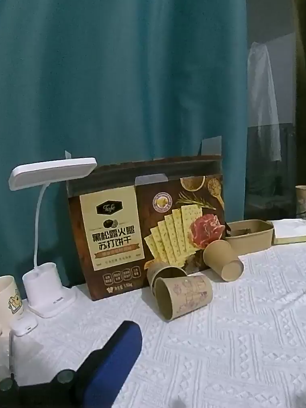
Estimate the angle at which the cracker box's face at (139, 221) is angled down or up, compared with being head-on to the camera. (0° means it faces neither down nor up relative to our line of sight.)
11° down
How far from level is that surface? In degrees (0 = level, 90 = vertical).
89°
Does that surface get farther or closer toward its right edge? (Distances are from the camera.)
farther
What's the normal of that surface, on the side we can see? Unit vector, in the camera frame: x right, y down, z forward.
(0.25, 0.12, -0.96)
